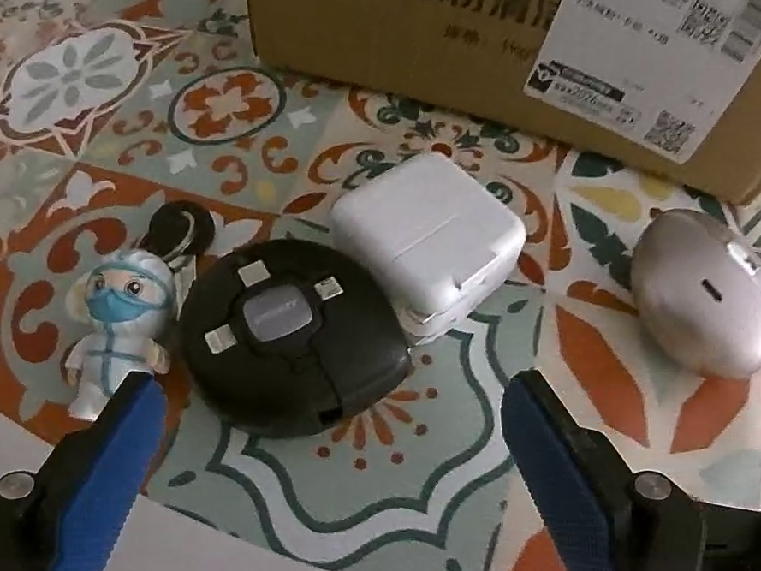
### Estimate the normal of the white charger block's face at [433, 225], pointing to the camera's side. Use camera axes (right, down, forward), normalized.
(0.09, -0.52, -0.85)

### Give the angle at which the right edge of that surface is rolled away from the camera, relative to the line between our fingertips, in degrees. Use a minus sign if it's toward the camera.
1

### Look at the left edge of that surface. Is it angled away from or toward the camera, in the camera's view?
Toward.

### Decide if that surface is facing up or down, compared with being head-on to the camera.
Up.

